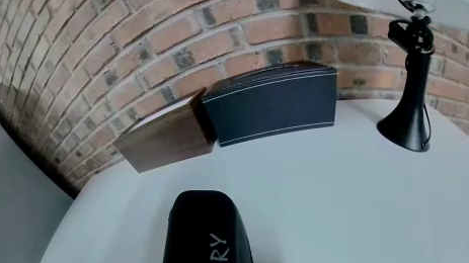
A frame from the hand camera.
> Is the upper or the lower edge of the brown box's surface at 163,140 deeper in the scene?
the lower edge
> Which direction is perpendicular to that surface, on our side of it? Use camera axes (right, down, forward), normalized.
x=-0.05, y=0.43, z=-0.90
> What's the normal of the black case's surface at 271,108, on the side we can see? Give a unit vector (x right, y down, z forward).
x=-0.03, y=0.46, z=-0.89
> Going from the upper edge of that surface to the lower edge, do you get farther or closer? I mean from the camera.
farther
